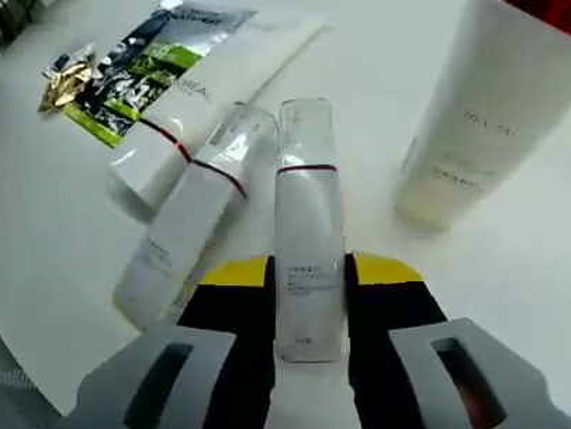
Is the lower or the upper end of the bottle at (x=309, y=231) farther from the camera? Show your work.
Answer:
Ends: upper (x=305, y=99); lower (x=313, y=362)
Axis, lower to upper (right, down, forward): [0.01, -0.94, 0.33]
Result: Upper.
